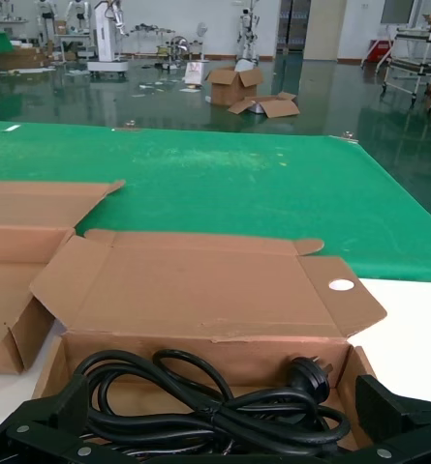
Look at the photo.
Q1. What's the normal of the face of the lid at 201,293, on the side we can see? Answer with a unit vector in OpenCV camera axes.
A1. [0.05, -0.93, -0.37]

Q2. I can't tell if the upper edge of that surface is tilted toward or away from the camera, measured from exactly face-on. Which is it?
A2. Away.

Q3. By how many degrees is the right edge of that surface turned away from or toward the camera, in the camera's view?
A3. 5° away.

